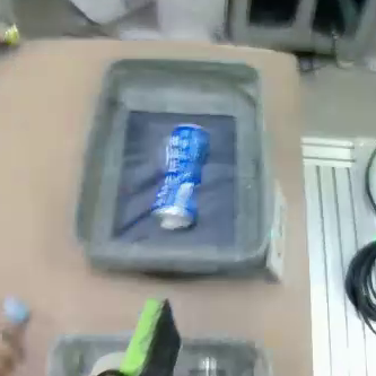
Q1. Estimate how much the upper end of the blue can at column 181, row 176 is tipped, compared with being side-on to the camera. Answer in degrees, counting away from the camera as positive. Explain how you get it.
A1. Ends: upper column 191, row 124; lower column 172, row 229
Axis, lower to upper (right, down, forward): (0.14, -0.86, 0.50)
Result: 32

